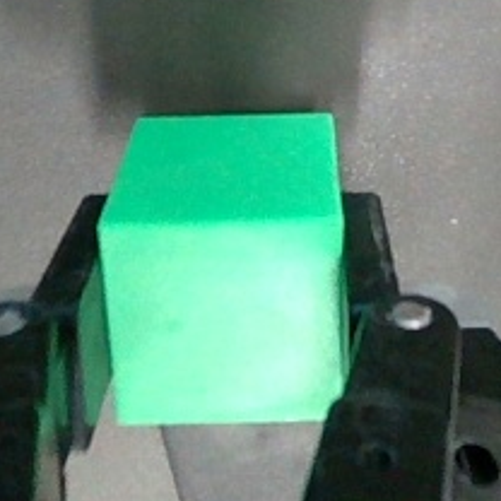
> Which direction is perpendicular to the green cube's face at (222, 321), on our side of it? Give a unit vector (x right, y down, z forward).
[-0.02, 0.45, -0.89]
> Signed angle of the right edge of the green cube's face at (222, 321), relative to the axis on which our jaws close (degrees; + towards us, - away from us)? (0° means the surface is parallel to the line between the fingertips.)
-1
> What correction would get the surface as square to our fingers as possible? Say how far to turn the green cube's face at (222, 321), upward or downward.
Turn it up by 3 degrees
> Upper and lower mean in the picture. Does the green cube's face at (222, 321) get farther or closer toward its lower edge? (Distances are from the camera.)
Farther
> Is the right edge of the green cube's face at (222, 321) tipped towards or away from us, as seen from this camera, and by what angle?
Towards by 3 degrees
